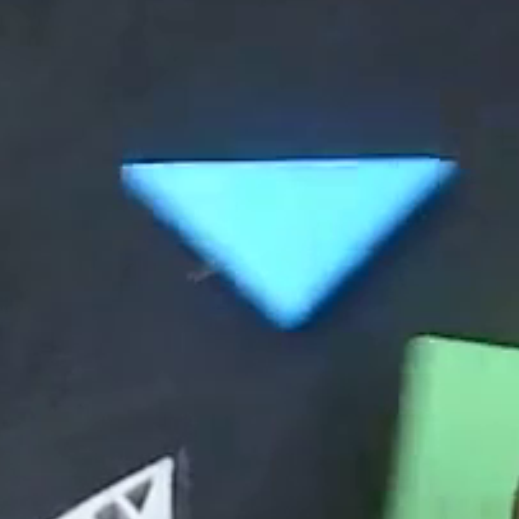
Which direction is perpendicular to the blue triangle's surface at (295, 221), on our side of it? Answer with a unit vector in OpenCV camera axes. (-0.02, -0.26, -0.96)
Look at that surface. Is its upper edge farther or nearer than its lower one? Farther
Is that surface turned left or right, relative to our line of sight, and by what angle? 0°
